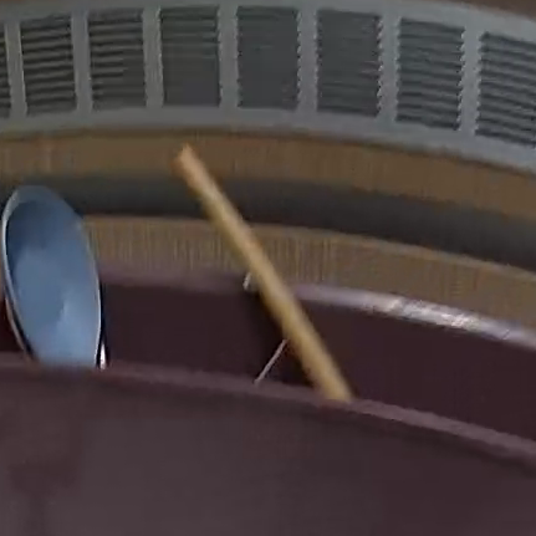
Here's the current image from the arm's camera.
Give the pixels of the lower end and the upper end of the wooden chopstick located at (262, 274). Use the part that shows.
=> (340, 405) and (177, 150)
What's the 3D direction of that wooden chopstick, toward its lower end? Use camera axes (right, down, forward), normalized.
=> (0.49, 0.83, -0.28)
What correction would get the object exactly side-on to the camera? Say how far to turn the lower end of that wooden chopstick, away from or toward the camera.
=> turn it 17° away from the camera
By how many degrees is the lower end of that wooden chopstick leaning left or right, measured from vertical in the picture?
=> 33° right
